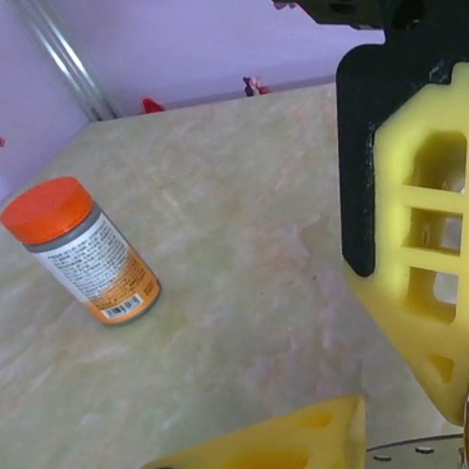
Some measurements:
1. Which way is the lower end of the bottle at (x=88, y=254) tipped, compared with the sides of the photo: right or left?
right
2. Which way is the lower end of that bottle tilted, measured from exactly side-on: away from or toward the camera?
away from the camera
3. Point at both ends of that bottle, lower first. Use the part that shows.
(x=139, y=316) and (x=32, y=187)
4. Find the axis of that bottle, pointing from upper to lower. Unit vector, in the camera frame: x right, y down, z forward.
[0.41, 0.76, 0.51]
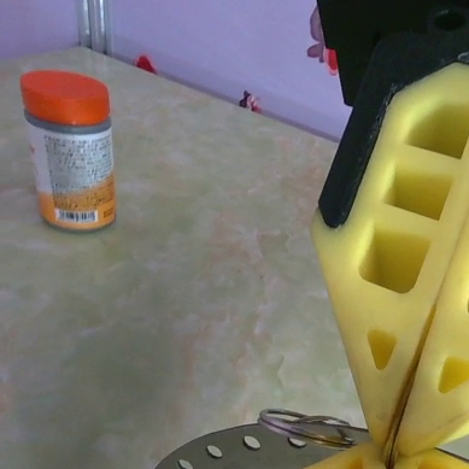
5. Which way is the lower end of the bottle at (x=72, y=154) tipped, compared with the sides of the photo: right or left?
right
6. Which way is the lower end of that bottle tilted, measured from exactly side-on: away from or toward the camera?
away from the camera
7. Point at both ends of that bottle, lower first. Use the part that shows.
(x=84, y=231) and (x=58, y=70)
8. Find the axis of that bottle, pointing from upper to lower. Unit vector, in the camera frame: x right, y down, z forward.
[-0.06, 0.85, 0.53]
